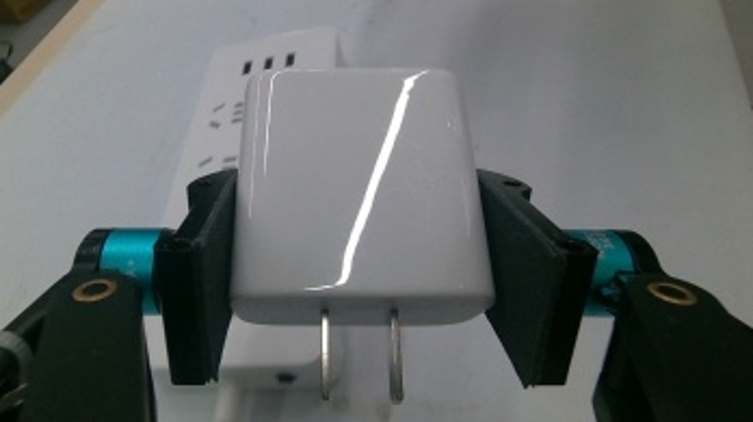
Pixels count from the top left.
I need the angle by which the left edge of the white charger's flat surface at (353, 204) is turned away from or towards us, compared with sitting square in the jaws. 3 deg away
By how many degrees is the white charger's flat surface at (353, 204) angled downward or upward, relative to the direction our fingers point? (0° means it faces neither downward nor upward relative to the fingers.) 38 deg up
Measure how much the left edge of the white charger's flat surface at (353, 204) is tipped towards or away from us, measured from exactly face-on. 2 deg towards
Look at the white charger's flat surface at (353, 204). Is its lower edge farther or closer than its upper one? closer
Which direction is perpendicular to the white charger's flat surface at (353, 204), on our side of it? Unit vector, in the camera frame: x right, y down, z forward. [0.08, -0.34, -0.94]
